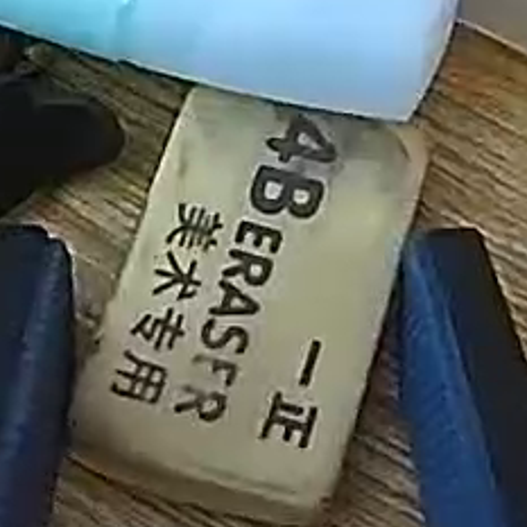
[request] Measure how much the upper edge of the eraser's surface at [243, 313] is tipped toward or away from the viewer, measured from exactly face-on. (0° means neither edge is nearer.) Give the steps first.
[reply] Normal (right, down, forward): x=0.04, y=-0.33, z=-0.94
Result: 17 deg away
